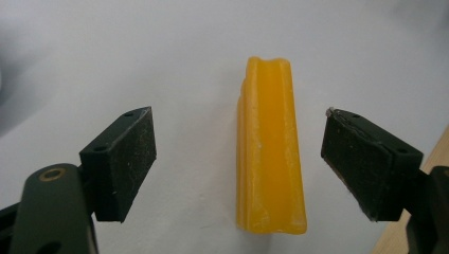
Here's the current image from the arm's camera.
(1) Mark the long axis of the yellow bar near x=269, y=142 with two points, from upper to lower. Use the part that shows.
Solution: x=268, y=56 and x=271, y=233
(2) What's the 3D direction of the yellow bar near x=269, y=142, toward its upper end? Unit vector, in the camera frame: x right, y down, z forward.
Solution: (0.05, -0.93, 0.36)
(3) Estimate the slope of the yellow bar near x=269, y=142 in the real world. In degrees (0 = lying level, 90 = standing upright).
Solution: 1°
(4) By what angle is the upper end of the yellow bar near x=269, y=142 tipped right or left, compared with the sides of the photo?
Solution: 1° left
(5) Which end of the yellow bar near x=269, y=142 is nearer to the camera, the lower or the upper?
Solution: lower
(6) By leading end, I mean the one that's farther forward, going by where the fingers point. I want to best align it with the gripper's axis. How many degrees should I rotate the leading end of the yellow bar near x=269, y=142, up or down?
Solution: turn it 51° down
